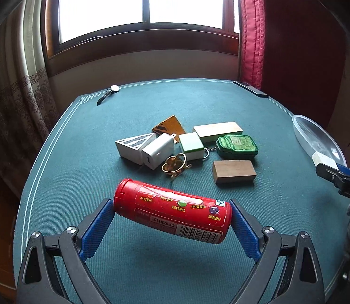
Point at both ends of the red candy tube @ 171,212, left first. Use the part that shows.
115,193 and 229,225

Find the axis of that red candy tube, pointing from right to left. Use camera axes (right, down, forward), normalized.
(-0.96, -0.20, 0.20)

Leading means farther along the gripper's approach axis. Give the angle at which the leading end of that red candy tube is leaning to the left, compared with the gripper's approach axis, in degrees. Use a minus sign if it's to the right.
73

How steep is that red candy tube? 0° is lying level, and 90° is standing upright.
1 deg

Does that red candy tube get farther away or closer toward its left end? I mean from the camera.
farther away

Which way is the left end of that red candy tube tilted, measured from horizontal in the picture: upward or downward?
up

